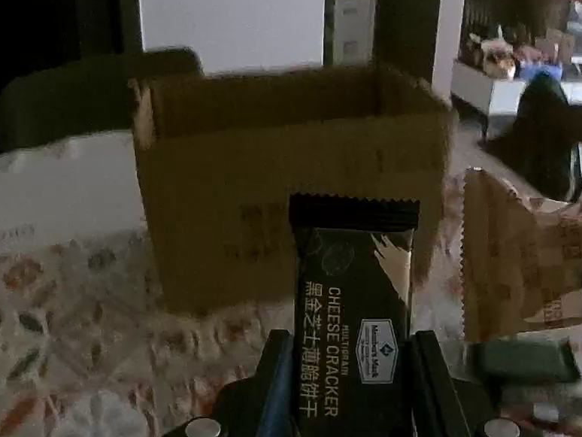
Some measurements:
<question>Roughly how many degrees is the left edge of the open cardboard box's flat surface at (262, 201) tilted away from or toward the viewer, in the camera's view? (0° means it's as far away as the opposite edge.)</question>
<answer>10° toward</answer>
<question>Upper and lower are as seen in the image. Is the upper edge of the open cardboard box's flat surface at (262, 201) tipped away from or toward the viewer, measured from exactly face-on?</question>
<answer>toward</answer>
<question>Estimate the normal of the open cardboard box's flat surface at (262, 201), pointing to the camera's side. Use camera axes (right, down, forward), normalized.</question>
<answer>x=0.21, y=0.56, z=-0.80</answer>
